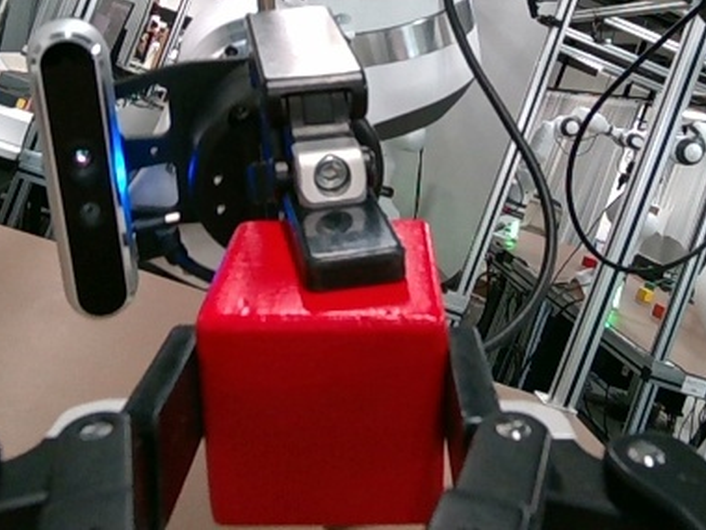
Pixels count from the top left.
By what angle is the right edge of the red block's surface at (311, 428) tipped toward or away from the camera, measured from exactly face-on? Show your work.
Normal (right, down, forward): [0.00, 0.45, -0.89]
Result: 4° toward

